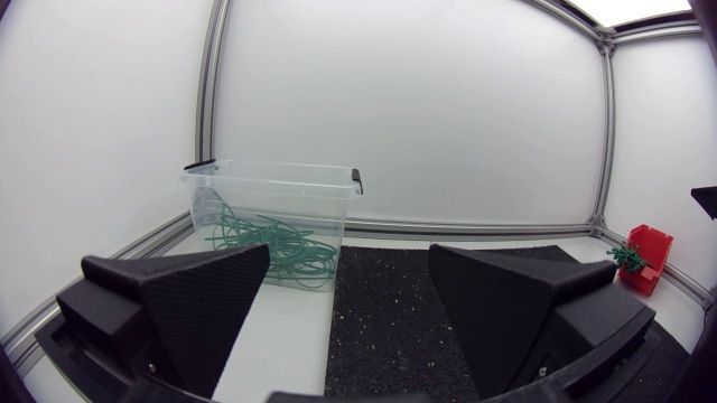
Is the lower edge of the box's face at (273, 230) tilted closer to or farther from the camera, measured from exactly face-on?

Farther.

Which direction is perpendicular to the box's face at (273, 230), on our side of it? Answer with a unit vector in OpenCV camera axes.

x=0.00, y=0.36, z=-0.93

